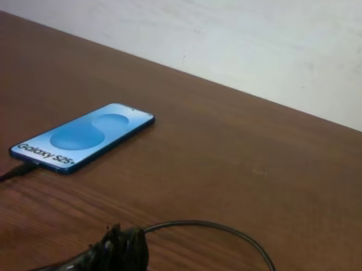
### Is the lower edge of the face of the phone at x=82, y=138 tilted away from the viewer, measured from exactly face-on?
No

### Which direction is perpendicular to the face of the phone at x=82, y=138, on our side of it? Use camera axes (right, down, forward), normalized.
[0.06, -0.85, -0.52]

